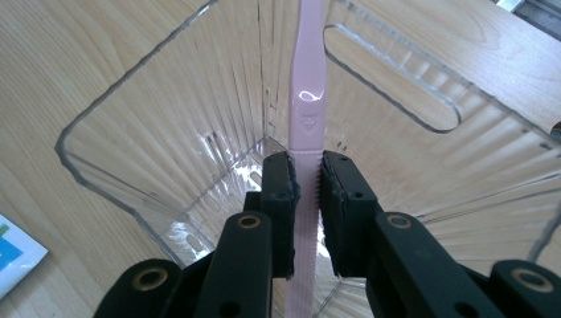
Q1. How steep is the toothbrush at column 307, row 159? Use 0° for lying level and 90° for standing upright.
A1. 32 degrees

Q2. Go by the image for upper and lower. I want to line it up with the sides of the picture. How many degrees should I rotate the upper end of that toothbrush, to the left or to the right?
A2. turn it to the left by 1 degree

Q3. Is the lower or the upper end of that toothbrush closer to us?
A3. the upper end

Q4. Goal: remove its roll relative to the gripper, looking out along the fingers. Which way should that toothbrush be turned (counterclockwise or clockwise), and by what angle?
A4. 0 degrees

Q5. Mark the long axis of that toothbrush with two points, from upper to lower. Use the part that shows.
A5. column 310, row 0 and column 304, row 317

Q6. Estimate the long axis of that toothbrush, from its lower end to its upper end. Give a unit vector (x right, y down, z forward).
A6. (0.00, -0.98, -0.18)

